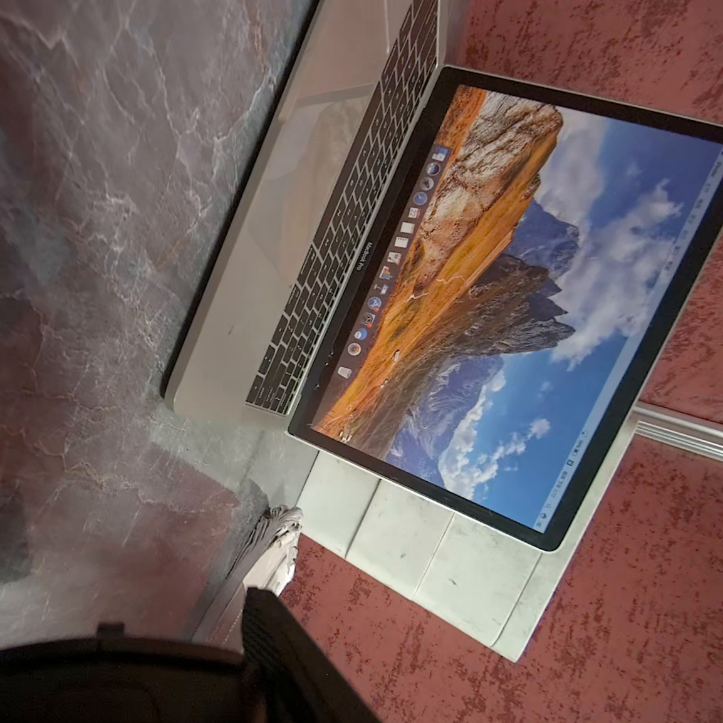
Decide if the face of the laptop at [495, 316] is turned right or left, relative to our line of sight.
Right.
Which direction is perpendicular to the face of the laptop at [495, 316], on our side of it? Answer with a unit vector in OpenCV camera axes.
x=0.25, y=-0.05, z=-0.97
